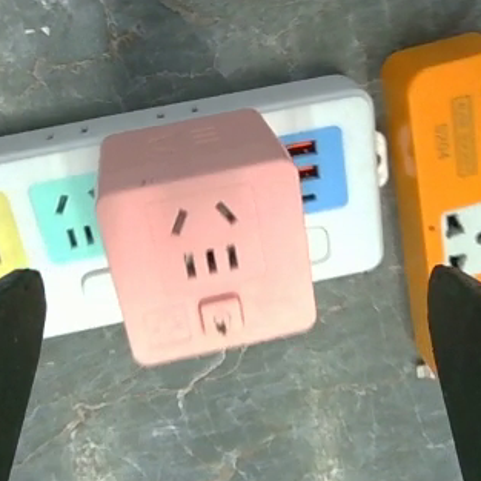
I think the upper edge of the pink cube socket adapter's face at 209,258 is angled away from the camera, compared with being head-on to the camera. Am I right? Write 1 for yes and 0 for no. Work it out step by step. Normal (right, down, forward): [0.16, 0.41, -0.90]
Result: 0
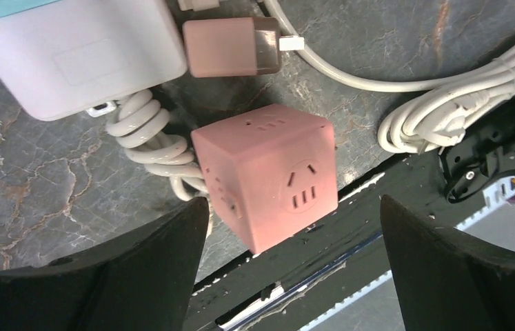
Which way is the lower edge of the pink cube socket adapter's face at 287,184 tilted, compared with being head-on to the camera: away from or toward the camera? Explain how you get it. Normal (right, down, forward): [0.43, 0.24, -0.87]
Result: Away from the camera
